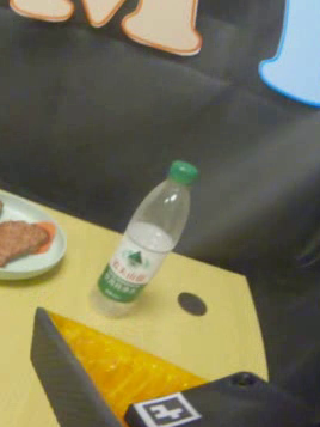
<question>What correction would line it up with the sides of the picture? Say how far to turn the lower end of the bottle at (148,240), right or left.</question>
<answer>Turn it right by 29°</answer>
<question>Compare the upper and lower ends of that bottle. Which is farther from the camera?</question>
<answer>Lower</answer>
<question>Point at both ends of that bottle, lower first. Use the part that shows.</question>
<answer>(102,314) and (186,163)</answer>
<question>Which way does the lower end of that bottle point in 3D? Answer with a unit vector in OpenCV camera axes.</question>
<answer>x=-0.40, y=0.87, z=0.30</answer>
